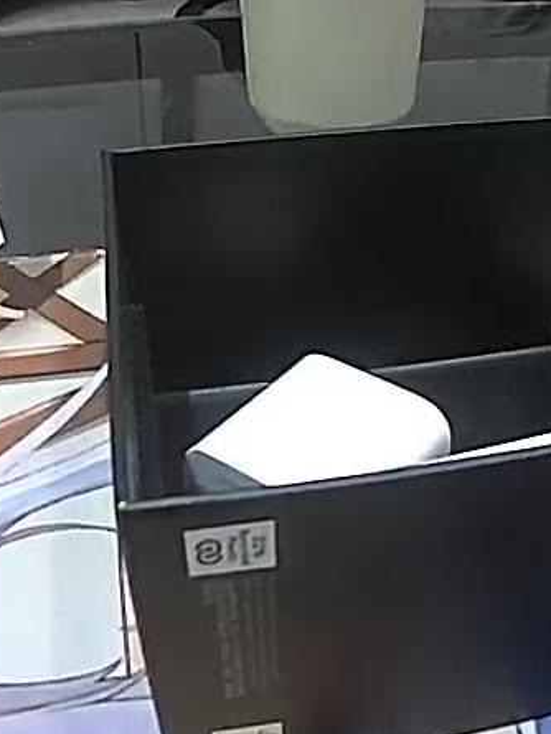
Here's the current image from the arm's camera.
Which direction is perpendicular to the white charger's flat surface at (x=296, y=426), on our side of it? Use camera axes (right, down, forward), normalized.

x=-0.10, y=-0.82, z=-0.56

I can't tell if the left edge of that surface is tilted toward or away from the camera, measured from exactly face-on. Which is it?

away from the camera

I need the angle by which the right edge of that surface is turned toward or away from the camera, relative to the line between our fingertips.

toward the camera by 5 deg

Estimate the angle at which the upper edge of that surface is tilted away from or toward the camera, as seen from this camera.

away from the camera by 52 deg

